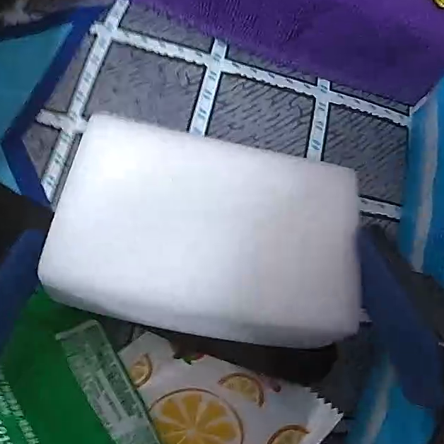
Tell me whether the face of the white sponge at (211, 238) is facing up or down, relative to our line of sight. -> Up
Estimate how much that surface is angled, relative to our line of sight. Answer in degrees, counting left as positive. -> -9
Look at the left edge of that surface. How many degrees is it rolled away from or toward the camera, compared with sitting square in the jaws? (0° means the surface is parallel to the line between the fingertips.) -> Toward by 6°
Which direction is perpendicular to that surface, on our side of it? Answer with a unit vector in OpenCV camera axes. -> x=0.17, y=-0.32, z=-0.93
